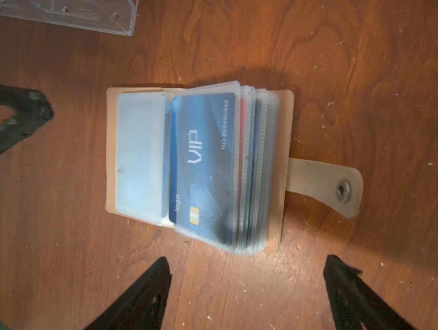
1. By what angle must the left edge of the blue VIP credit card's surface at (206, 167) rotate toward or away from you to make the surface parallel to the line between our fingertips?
turn it toward me by 21 degrees
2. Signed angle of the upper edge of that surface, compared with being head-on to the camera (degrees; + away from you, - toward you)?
-5
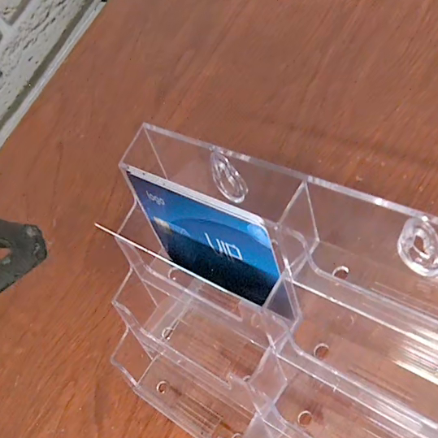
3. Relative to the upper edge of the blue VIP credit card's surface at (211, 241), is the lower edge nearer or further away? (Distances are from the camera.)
further away
